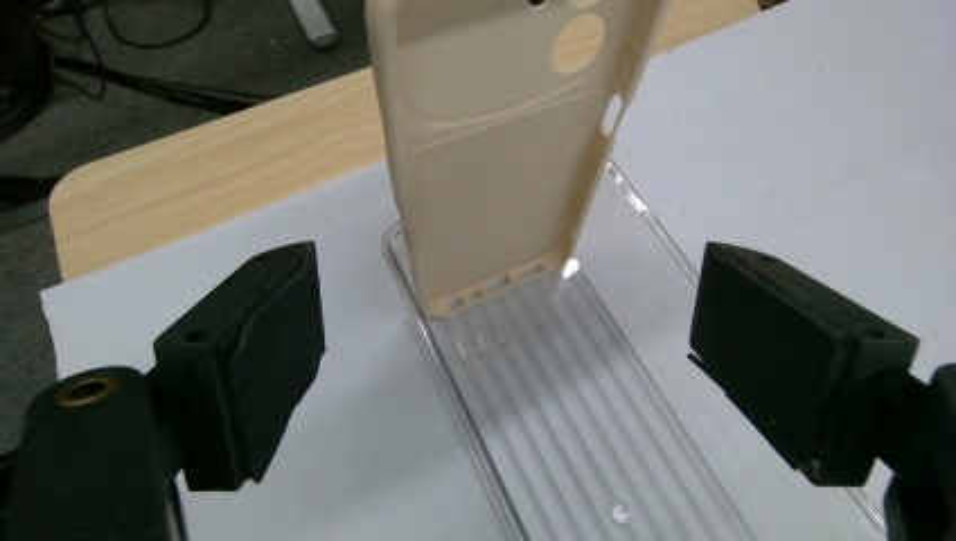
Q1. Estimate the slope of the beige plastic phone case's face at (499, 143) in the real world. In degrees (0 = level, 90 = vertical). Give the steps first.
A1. Normal (right, down, forward): (0.44, 0.79, -0.44)
Up: (0.04, -0.46, -0.89)
Result: 88 degrees

